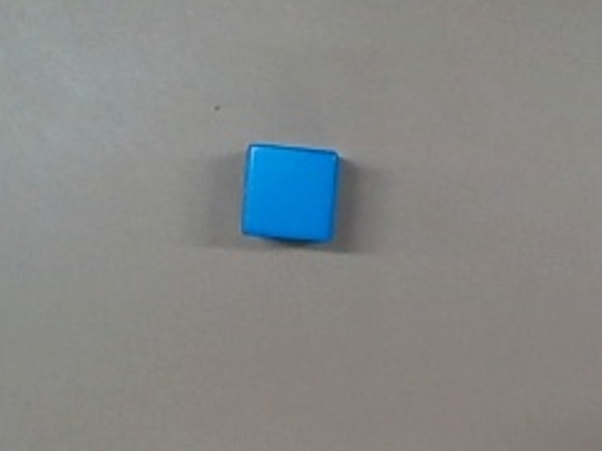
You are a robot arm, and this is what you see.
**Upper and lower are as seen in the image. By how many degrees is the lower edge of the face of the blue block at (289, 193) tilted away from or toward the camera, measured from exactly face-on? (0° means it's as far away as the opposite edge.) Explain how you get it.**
Normal (right, down, forward): (-0.06, 0.00, -1.00)
Result: 2 deg toward

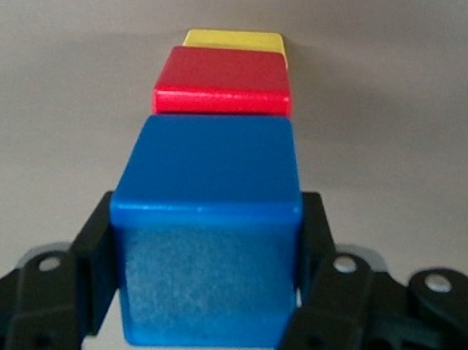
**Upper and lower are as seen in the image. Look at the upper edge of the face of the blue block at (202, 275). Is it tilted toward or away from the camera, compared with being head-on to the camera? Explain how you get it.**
Normal (right, down, forward): (-0.05, 0.52, -0.85)
Result: Toward

